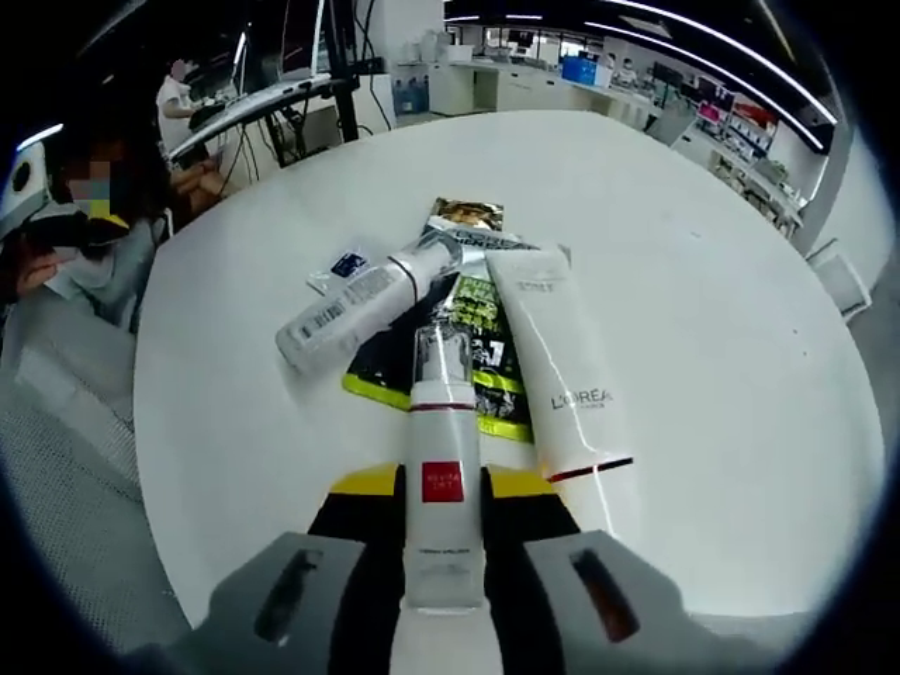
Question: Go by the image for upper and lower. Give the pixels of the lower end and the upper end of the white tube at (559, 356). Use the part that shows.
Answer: (587, 475) and (519, 240)

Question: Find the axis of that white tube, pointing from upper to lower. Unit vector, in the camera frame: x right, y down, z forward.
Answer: [0.01, 0.75, -0.66]

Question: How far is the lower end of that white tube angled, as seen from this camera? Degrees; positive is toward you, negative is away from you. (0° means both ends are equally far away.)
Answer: 41

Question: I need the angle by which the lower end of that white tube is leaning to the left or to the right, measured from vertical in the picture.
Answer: 16 degrees to the right

